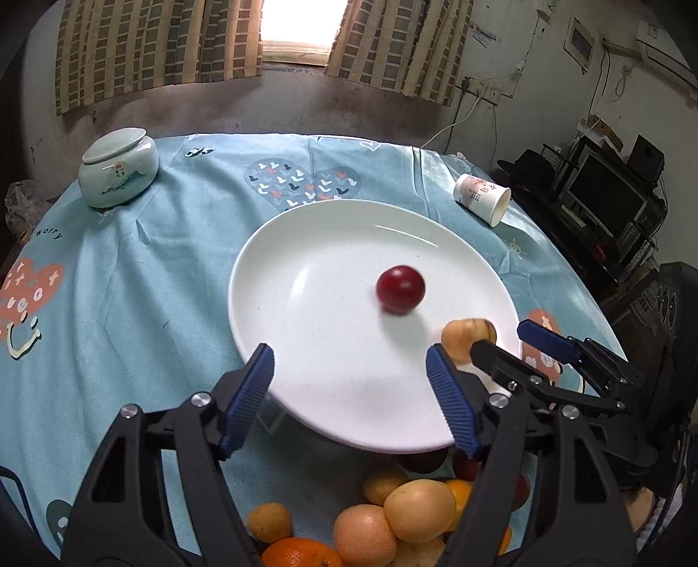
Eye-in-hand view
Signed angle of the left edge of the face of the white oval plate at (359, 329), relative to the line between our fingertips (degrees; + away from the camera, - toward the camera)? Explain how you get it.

Normal (right, down, forward): (0.21, -0.66, -0.72)
Line between the fingertips: (1.00, 0.01, 0.01)
Result: -11

